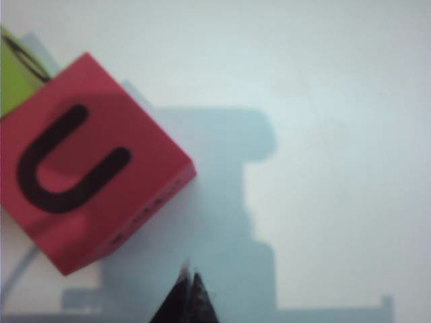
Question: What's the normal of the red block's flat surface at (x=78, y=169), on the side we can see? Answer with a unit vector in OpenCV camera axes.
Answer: [0.07, -0.17, -0.98]

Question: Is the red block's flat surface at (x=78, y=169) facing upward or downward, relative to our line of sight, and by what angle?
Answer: 9° up

